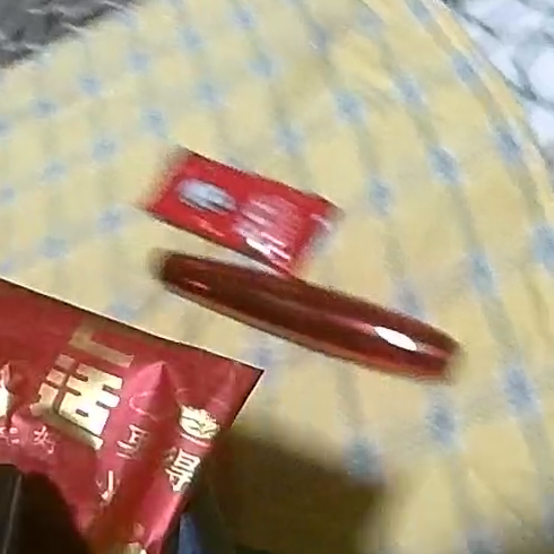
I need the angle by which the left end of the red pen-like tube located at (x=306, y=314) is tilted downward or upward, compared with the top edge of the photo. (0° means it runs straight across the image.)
19° up.
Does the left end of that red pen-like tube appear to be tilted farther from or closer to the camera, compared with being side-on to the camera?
Farther.
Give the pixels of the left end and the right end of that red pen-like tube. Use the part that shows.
(x=156, y=264) and (x=455, y=366)
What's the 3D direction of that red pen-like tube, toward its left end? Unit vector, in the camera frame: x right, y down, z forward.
(-0.87, -0.27, 0.41)
